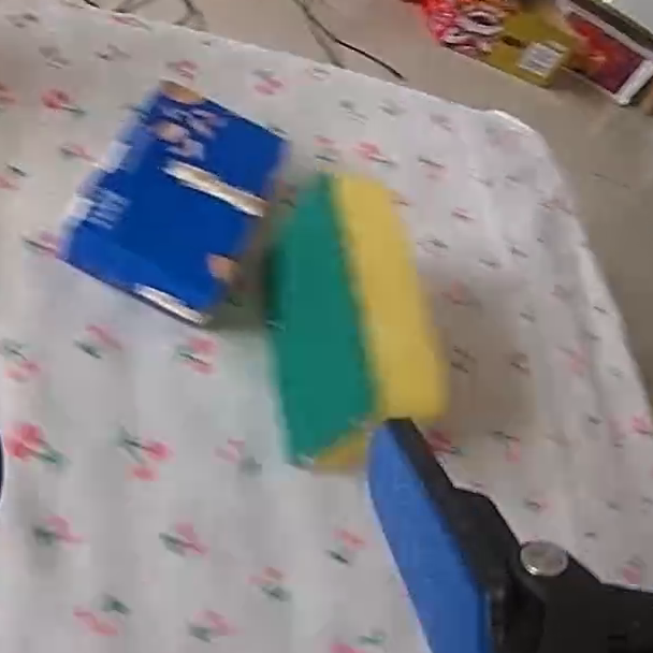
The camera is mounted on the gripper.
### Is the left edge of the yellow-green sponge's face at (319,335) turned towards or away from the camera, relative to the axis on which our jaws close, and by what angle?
72° away from the camera

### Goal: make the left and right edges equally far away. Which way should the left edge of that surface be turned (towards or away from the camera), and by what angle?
turn it 59° towards the camera

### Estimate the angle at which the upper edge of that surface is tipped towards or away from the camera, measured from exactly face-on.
6° away from the camera

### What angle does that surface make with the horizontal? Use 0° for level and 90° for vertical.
89°

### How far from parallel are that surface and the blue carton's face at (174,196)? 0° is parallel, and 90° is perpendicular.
88°

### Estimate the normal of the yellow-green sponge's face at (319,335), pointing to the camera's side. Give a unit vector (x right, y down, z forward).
x=-0.85, y=-0.06, z=-0.52

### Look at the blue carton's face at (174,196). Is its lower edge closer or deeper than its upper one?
closer

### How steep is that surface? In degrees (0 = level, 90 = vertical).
1°

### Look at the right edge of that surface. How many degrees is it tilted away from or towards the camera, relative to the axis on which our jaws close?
16° away from the camera

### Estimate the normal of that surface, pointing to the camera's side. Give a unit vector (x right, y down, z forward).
x=0.46, y=-0.43, z=-0.78

